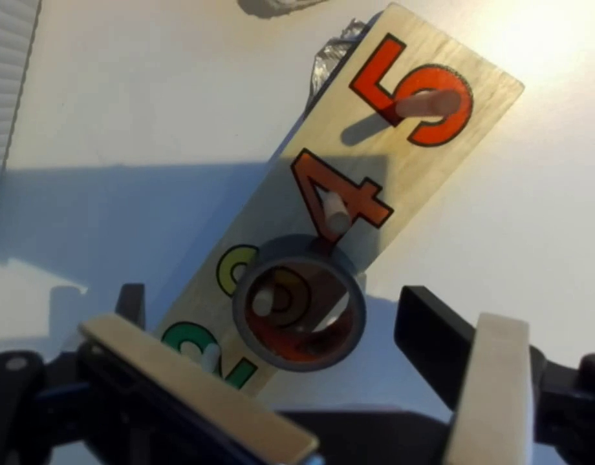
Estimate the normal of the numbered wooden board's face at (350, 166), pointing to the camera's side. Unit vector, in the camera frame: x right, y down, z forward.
[-0.04, 0.22, -0.97]
